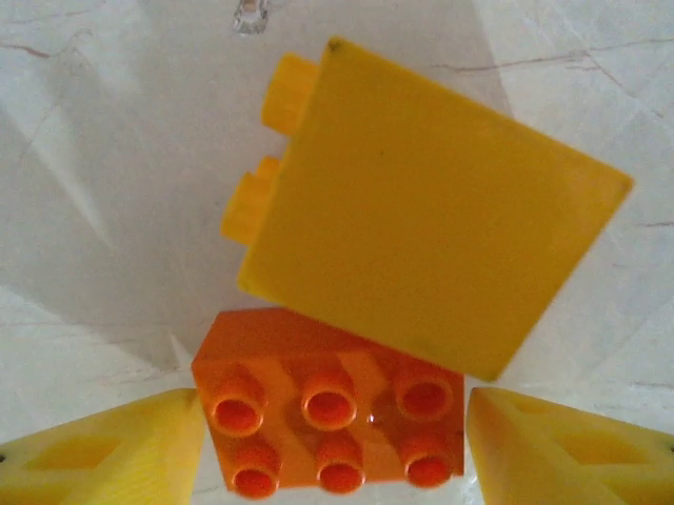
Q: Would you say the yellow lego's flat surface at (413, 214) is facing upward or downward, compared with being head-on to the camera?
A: Down.
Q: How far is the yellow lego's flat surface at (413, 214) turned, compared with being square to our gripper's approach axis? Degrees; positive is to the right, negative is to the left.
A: -1
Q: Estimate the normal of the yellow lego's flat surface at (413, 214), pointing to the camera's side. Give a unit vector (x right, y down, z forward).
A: x=0.00, y=0.35, z=-0.94
